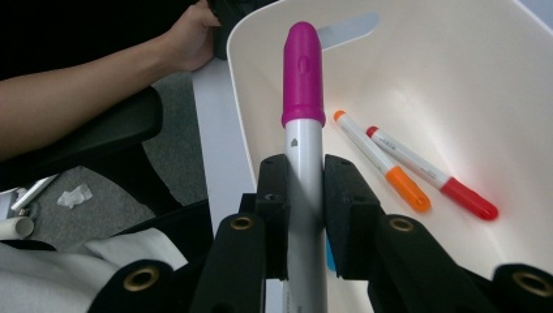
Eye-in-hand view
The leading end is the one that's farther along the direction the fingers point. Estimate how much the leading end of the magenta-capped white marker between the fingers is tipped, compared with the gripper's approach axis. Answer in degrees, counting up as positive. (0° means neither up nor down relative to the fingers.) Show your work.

Ends: upper column 301, row 22; lower column 307, row 311
Axis, lower to upper (right, down, forward): x=0.01, y=-0.96, z=0.29
Fingers: x=-0.01, y=-0.31, z=0.95
Result: 55

